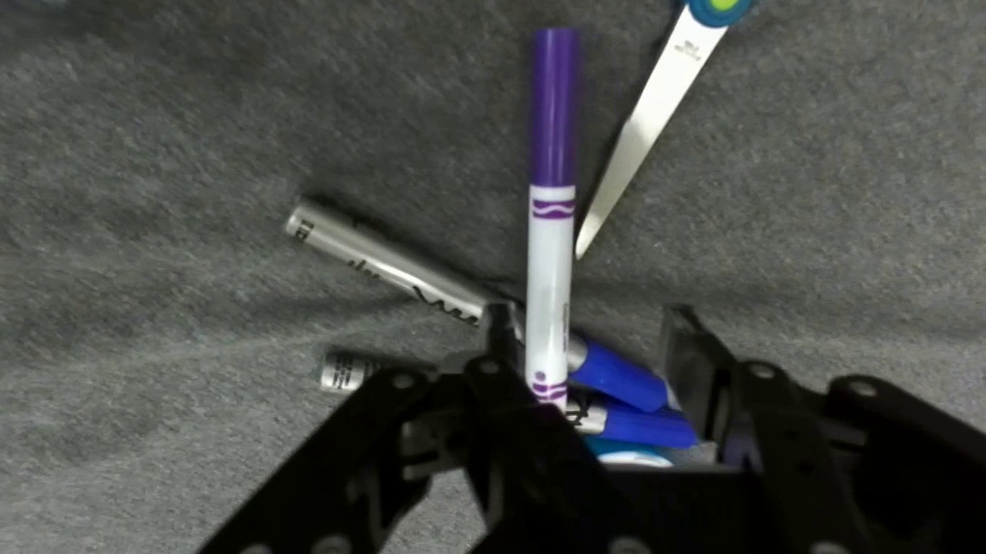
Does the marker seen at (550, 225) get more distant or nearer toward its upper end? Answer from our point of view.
nearer
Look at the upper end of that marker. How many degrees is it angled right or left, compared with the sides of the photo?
right by 3°
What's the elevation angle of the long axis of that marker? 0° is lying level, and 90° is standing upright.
7°
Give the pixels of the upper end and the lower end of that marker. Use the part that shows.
(559, 28) and (542, 408)
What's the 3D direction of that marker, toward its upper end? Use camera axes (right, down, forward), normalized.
x=0.00, y=-0.92, z=-0.39
